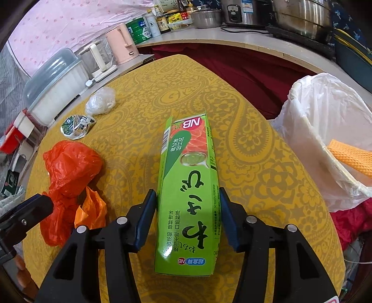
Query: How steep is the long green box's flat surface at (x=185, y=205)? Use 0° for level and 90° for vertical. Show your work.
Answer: Normal (right, down, forward): [-0.22, -0.57, -0.79]
Up: [-0.23, -0.56, -0.79]
Result: 1 deg
